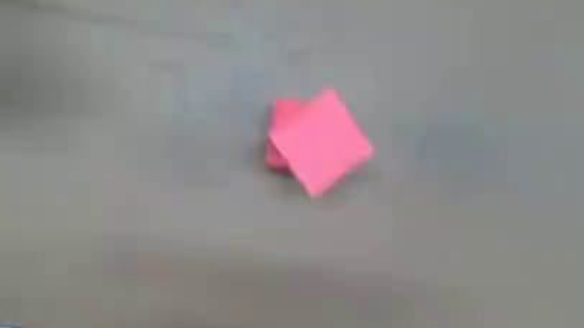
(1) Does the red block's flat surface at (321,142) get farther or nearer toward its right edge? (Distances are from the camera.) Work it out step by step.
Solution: Normal (right, down, forward): (0.10, 0.02, -1.00)
Result: Farther
